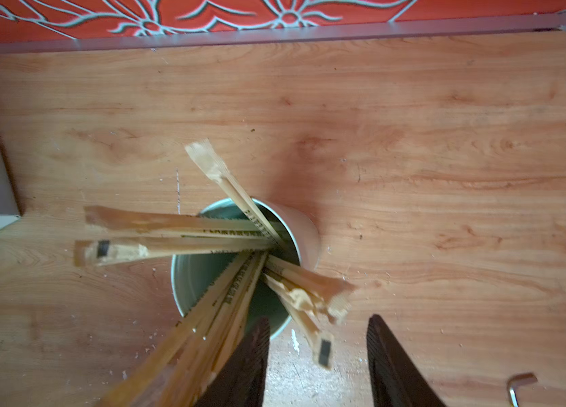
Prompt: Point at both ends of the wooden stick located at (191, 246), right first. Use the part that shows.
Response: (273, 243) and (74, 251)

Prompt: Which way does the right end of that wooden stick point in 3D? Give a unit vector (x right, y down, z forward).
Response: [0.68, 0.11, 0.73]

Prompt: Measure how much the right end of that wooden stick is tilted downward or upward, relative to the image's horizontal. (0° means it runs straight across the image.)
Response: upward by 2°

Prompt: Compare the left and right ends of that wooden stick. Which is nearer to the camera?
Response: the left end

